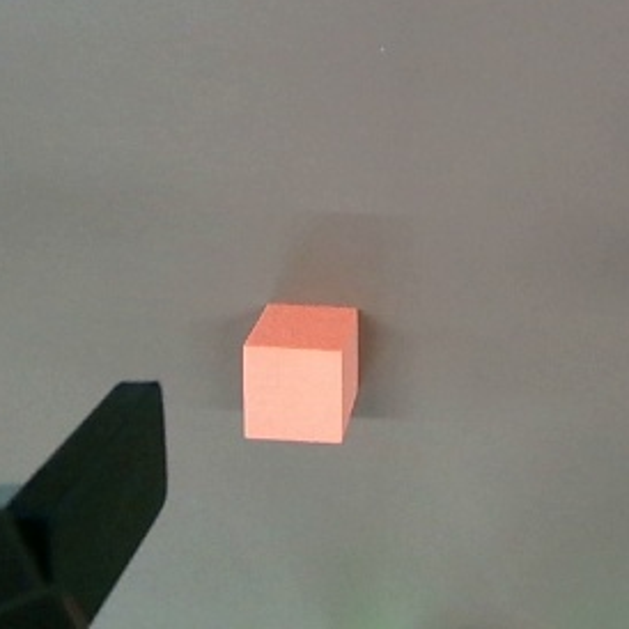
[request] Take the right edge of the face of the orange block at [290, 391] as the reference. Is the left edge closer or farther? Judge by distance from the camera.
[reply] farther
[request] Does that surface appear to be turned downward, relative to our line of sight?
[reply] yep
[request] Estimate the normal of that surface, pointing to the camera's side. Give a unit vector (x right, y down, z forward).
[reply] x=-0.17, y=0.40, z=-0.90
